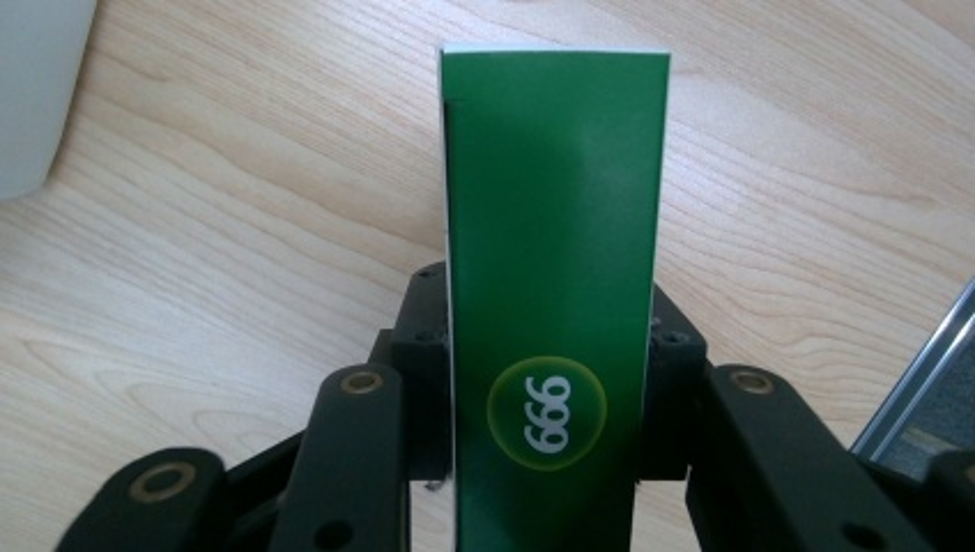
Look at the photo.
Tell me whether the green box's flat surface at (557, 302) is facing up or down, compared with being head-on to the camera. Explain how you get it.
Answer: Normal (right, down, forward): (0.00, 0.26, -0.96)
Result: down
